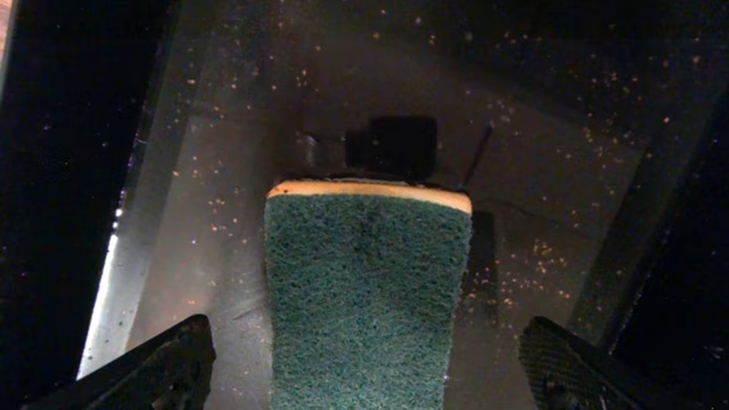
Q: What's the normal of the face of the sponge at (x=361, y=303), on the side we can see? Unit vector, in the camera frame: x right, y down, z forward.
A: [-0.03, 0.15, -0.99]
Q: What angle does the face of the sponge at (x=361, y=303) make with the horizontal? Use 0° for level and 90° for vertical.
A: 1°.
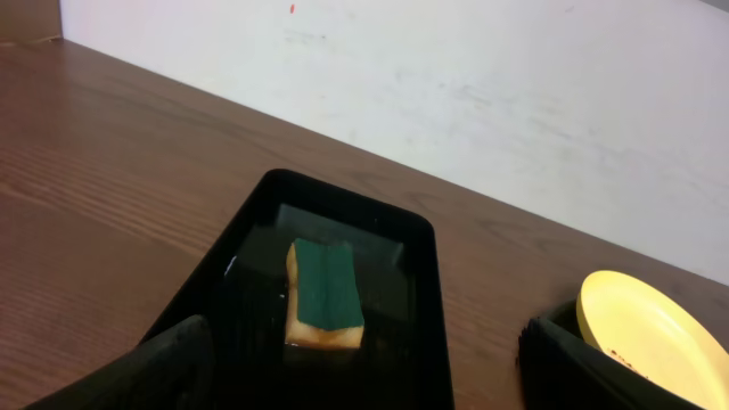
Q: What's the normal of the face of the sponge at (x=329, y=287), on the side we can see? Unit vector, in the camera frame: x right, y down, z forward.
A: [0.30, -0.77, -0.57]
